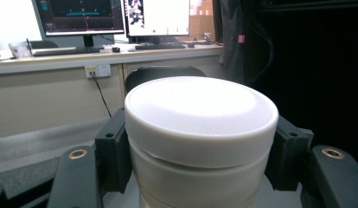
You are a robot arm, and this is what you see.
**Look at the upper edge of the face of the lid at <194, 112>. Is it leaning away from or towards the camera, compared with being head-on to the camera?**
away

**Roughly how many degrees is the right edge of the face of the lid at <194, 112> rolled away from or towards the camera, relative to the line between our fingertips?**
away by 1 degree

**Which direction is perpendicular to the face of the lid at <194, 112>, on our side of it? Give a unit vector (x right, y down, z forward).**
[0.04, -0.88, -0.47]

